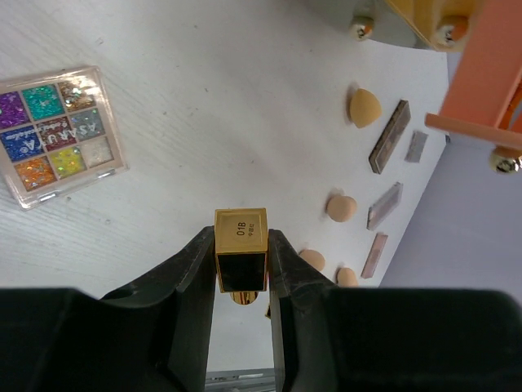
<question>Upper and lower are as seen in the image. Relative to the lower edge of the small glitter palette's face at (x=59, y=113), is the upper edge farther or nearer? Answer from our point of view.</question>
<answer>nearer</answer>
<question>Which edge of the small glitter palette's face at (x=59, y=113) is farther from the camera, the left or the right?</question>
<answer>right</answer>
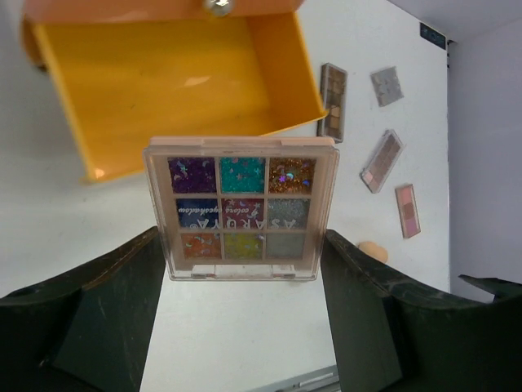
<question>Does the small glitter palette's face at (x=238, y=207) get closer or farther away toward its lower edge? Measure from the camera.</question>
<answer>farther away</answer>
